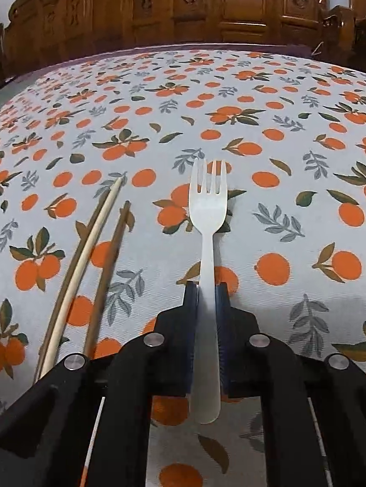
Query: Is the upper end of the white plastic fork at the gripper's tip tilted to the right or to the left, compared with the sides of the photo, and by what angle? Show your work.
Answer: Ends: upper (209,159); lower (204,423)
Result: 1 deg right
